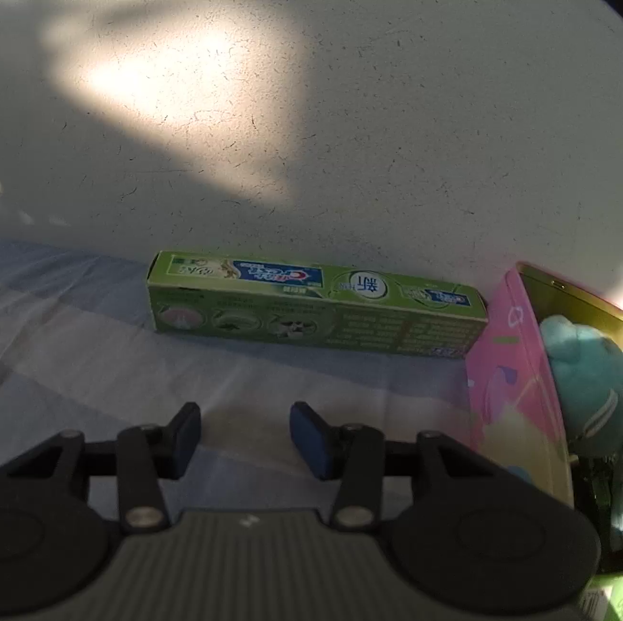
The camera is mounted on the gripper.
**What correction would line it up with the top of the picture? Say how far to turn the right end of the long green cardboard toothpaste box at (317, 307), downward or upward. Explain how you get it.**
Ends: right (485, 331); left (146, 287)
Result: turn it 7 degrees up

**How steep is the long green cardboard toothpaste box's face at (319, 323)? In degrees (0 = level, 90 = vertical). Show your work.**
Normal (right, down, forward): x=0.08, y=0.56, z=-0.82
Up: x=0.17, y=-0.73, z=-0.66
Result: 81 degrees

